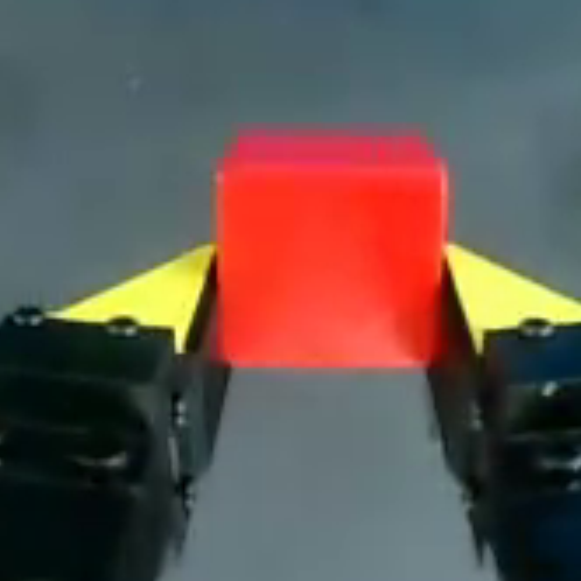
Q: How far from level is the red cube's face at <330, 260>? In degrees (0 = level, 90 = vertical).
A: 5°
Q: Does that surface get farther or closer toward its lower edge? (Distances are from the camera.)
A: farther
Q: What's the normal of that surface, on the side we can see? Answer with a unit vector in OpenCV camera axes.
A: (-0.04, 0.33, -0.94)
